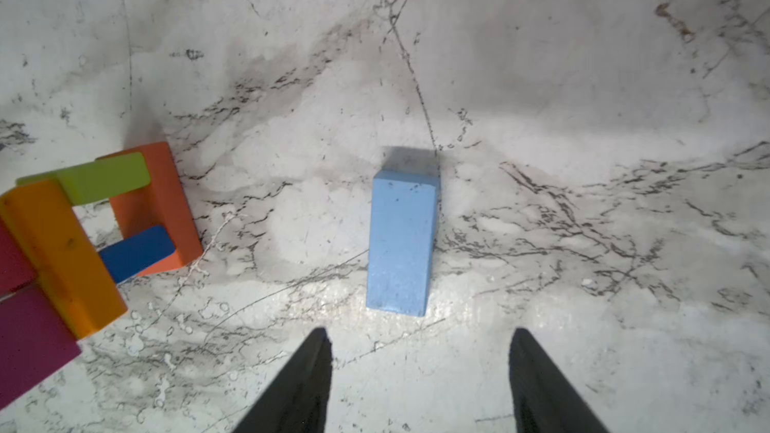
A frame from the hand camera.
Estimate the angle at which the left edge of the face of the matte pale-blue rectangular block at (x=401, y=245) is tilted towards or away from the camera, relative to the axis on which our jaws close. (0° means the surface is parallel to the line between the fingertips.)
away from the camera by 9°

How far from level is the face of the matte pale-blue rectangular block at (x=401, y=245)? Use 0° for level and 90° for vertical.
1°

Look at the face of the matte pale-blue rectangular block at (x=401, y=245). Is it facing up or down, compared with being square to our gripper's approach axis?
up

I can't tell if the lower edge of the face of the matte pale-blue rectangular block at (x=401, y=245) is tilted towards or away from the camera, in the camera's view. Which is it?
away from the camera

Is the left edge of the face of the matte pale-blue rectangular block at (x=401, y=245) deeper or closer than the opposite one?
deeper

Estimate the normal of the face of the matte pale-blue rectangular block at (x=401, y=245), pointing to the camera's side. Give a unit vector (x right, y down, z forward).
(-0.25, 0.34, -0.91)

